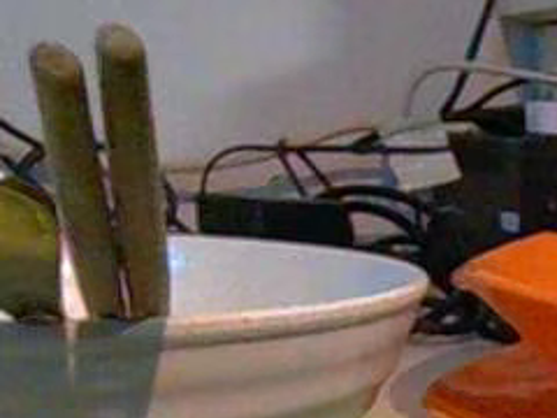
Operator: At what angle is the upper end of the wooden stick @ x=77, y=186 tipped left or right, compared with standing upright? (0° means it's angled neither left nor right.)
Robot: Left by 3°.
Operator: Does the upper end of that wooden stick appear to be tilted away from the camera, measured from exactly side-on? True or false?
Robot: False.
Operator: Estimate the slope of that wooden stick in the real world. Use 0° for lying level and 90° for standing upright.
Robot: 76°.
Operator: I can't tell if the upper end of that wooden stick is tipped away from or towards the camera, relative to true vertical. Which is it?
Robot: Towards.
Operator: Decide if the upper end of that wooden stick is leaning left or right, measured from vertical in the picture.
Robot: Left.
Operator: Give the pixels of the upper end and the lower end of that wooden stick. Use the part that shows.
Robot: x=37, y=42 and x=111, y=315
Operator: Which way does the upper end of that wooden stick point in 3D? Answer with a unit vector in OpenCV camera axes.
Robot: [-0.05, -0.95, -0.31]
